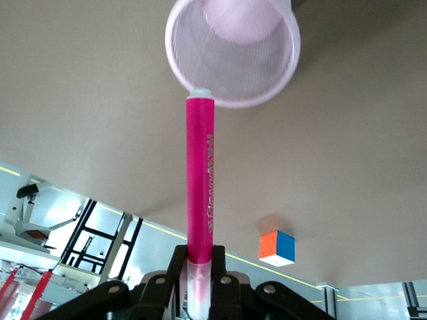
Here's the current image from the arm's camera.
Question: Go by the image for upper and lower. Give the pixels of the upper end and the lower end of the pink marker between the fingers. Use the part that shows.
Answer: (x=200, y=88) and (x=199, y=319)

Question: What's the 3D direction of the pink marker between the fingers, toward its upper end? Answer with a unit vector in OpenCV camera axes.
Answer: (0.01, -0.99, -0.13)

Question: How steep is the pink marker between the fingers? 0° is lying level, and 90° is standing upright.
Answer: 46°.

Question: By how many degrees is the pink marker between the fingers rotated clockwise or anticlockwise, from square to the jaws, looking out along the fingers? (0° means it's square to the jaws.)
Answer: 2° clockwise.

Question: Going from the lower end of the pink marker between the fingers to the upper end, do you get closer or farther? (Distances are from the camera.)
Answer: Closer.

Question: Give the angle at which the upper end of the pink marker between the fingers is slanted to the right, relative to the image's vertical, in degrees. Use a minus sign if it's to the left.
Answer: 0

